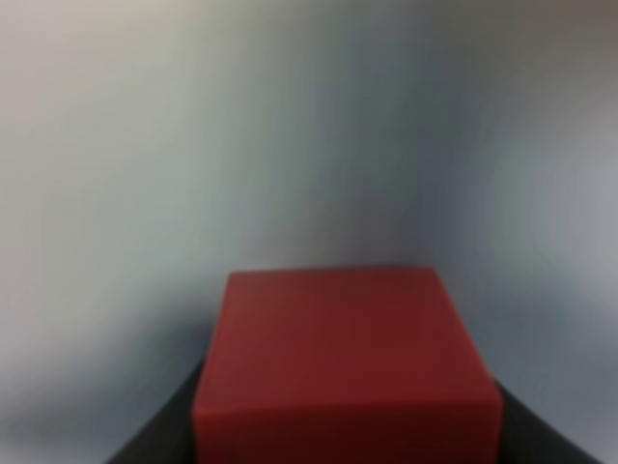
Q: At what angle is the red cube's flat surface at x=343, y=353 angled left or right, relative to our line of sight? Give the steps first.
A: Normal (right, down, forward): x=0.00, y=-0.85, z=-0.52
Result: right by 3 degrees
